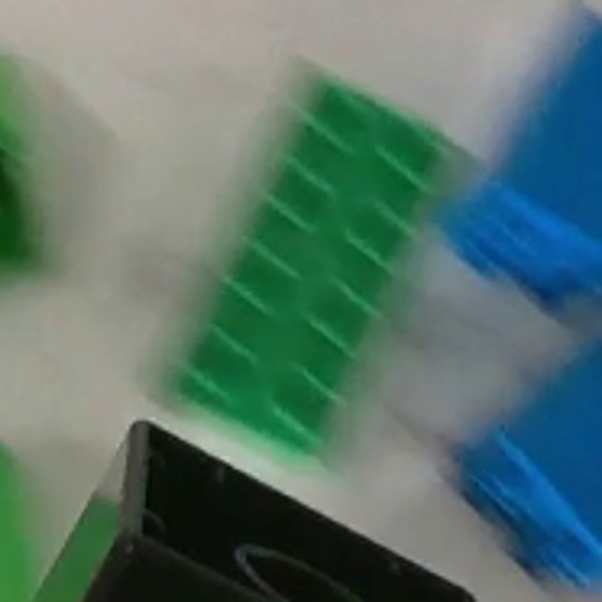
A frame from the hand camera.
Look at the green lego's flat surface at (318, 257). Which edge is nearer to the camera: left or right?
left
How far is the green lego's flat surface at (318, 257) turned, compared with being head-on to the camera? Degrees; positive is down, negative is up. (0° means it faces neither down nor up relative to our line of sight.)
-11
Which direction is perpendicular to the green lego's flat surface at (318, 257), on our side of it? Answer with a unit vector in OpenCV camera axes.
(0.26, -0.16, -0.95)
